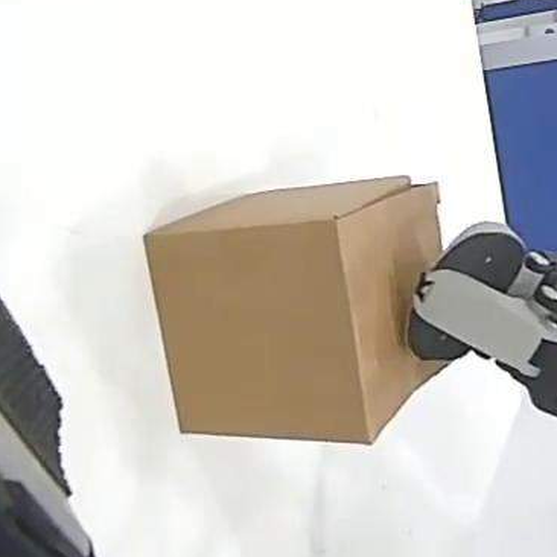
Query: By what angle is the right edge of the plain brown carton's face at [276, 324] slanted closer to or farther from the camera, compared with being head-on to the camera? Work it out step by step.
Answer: Normal (right, down, forward): x=-0.46, y=0.28, z=-0.84
Result: Closer to the camera by 29 degrees
